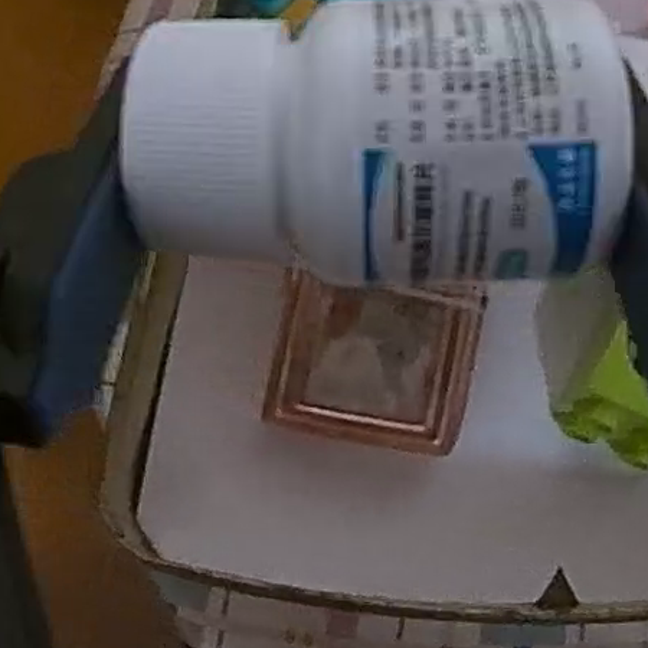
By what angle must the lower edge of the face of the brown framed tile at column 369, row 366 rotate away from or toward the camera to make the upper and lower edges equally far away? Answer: turn it 4° toward the camera
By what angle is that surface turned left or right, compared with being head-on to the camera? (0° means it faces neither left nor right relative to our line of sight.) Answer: 1° left
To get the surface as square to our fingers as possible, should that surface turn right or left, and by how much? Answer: turn it 2° right
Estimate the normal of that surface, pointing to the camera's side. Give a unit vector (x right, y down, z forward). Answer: x=-0.06, y=0.02, z=-1.00
